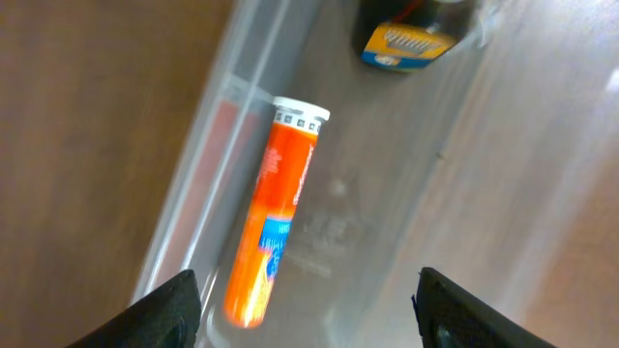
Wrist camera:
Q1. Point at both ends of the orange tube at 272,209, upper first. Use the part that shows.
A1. 304,102 and 237,325

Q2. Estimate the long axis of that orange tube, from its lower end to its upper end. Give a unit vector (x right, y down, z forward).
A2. x=0.30, y=-0.94, z=-0.14

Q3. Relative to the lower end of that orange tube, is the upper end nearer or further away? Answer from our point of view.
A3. nearer

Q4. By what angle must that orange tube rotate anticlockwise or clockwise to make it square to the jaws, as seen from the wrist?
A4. turn it 18° anticlockwise

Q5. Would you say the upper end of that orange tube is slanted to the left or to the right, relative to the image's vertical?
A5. right

